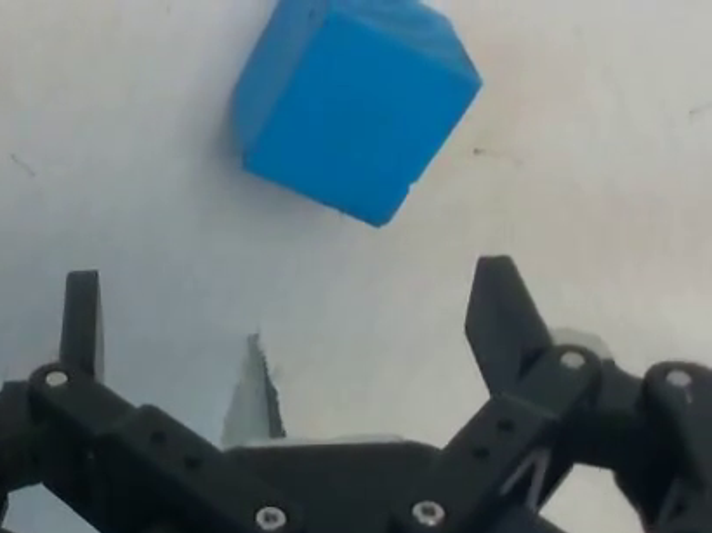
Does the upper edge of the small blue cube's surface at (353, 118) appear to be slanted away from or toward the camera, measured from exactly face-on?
Toward the camera.
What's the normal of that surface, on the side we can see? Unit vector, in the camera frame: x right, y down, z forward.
x=0.11, y=0.55, z=-0.83
